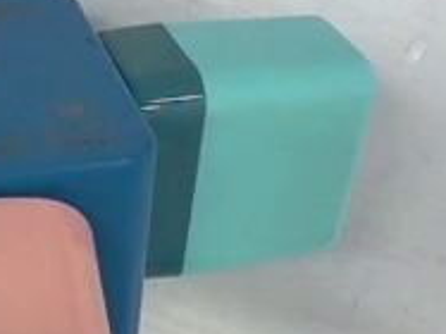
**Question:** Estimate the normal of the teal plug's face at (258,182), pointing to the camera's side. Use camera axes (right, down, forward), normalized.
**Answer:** (0.33, 0.52, -0.79)

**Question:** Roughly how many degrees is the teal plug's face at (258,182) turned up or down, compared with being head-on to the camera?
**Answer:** down by 35 deg

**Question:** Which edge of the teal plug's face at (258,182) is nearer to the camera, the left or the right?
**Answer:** left

